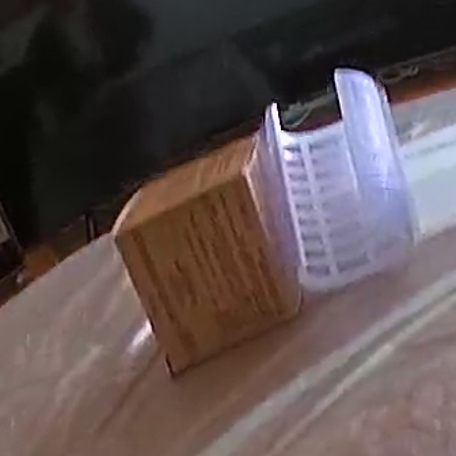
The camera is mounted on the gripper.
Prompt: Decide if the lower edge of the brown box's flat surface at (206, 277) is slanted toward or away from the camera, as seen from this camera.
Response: away from the camera

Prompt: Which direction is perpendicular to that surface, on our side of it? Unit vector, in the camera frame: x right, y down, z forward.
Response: [-0.03, 0.28, -0.96]

